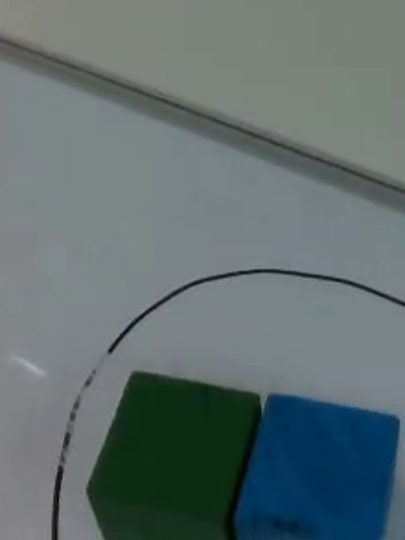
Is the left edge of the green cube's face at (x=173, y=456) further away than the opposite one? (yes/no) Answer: Yes.
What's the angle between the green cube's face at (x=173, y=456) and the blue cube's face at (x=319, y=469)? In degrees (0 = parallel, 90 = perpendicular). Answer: 2 degrees.
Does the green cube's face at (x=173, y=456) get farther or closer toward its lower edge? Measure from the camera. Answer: Closer.
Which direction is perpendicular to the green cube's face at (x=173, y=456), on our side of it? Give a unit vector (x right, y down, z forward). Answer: [-0.11, -0.55, -0.83]
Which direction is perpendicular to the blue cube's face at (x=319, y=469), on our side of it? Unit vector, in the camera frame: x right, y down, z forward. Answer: [-0.08, -0.57, -0.82]
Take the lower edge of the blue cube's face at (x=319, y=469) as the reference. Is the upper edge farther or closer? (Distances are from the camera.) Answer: Farther.
